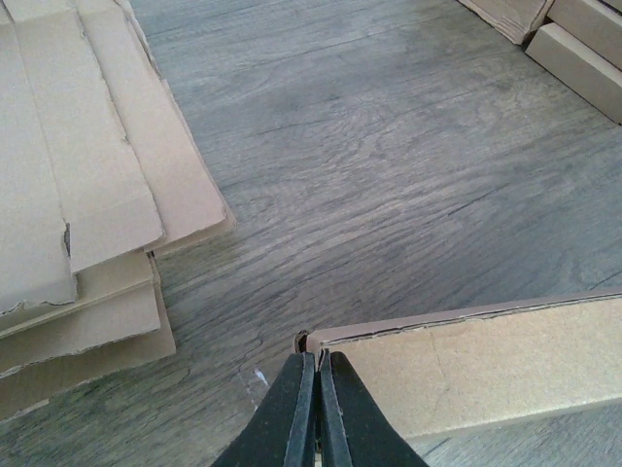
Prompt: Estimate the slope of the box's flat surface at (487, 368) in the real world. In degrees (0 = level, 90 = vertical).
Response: 11 degrees

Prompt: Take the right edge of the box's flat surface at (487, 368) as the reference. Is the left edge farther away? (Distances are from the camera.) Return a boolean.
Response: False

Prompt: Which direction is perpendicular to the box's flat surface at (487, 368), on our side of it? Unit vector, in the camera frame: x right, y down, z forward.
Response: [0.14, -0.36, -0.92]

